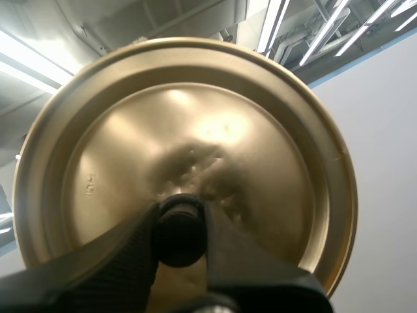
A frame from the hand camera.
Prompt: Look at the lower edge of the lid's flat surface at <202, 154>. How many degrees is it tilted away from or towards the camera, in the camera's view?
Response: 5 degrees away

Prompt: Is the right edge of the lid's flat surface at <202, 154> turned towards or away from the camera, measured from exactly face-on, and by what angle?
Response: 2 degrees towards

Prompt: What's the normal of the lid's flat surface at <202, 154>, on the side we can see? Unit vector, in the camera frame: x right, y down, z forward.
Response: (-0.02, 0.09, -1.00)

